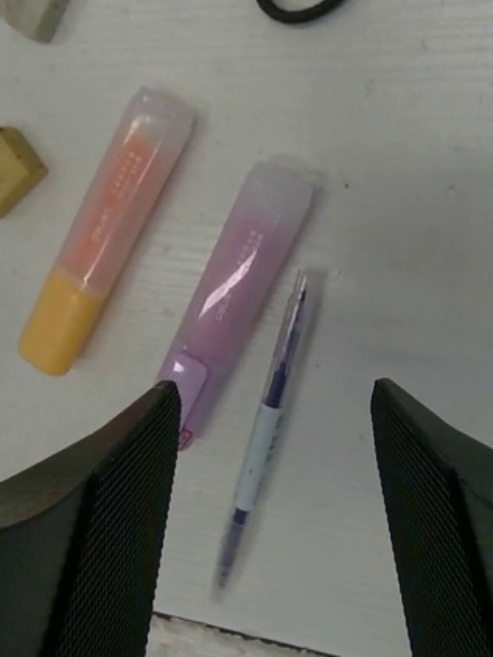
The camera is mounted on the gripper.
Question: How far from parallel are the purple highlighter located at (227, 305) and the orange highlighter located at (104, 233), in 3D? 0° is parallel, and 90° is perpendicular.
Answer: 6 deg.

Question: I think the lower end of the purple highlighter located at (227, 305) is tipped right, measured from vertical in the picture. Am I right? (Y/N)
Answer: N

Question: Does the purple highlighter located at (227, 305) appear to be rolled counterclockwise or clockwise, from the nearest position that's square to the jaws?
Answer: Clockwise.

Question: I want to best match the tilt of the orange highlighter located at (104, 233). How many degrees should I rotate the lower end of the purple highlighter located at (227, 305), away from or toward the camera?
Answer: Turn it 1 deg away from the camera.

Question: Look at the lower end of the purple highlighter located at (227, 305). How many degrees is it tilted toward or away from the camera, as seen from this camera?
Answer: 20 deg away.

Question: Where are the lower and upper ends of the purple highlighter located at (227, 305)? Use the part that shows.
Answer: (168, 442) and (286, 169)

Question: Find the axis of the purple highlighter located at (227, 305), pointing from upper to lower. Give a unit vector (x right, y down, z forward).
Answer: x=-0.38, y=0.86, z=0.34

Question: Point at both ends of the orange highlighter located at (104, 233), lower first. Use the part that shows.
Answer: (39, 370) and (171, 97)

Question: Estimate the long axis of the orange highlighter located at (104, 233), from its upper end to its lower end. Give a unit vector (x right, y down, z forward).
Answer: x=-0.48, y=0.81, z=0.34

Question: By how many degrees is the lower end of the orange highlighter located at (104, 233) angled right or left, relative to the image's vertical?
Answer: 26 deg left.

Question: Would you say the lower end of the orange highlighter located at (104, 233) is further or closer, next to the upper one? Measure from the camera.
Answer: Further.

